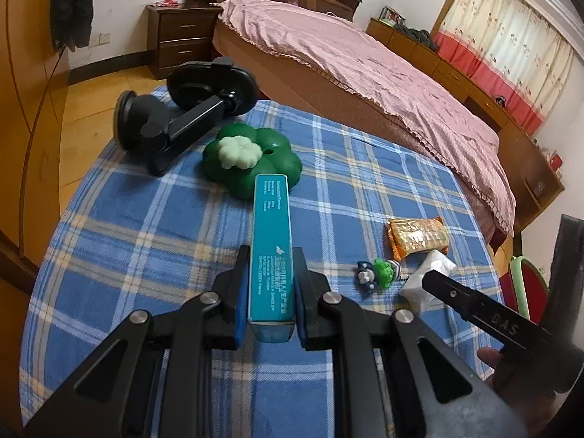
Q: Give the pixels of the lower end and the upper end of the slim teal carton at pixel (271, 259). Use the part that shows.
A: (271, 343) and (271, 173)
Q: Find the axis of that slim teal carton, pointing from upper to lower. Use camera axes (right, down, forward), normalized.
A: (0.06, 0.78, -0.63)
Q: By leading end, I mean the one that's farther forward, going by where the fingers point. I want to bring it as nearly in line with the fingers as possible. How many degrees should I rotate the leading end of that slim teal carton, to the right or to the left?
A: 0 degrees.
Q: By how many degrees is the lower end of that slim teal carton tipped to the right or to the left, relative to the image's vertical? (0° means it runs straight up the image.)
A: 0 degrees.
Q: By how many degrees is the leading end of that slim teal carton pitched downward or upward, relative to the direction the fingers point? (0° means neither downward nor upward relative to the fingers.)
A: Up by 29 degrees.
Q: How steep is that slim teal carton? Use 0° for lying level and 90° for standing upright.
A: 5 degrees.
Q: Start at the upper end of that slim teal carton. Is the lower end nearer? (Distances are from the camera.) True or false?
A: True.
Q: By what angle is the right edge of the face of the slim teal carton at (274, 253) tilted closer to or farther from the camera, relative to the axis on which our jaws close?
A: 0 degrees.
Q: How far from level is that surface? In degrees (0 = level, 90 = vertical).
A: 15 degrees.
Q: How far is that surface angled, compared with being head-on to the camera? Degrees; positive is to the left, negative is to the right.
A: -1
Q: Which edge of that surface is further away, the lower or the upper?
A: Upper.
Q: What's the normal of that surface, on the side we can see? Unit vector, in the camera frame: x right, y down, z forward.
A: (0.07, -0.63, -0.77)
